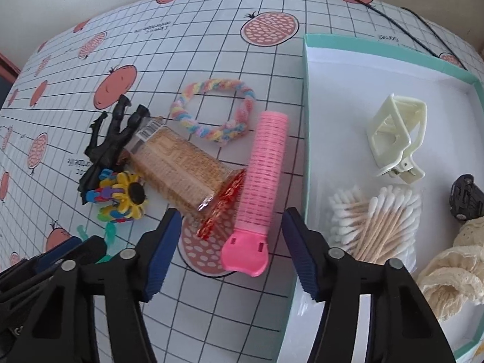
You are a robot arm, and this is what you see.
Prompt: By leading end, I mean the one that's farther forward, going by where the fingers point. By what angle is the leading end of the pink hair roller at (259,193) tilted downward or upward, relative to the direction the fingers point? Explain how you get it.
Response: Ends: upper (275,111); lower (240,273)
Axis, lower to upper (right, down, forward): (0.22, -0.95, 0.22)
Fingers: (-0.05, -0.37, 0.93)
Result: 56 degrees up

